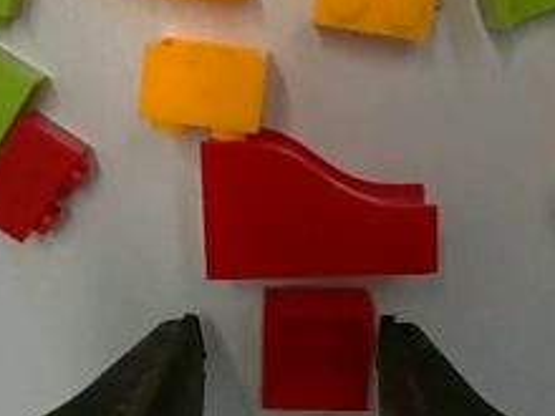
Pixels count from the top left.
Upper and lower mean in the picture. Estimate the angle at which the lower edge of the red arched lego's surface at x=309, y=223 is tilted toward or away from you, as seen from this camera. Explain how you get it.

Normal (right, down, forward): x=-0.02, y=0.24, z=-0.97
Result: away from me by 15°

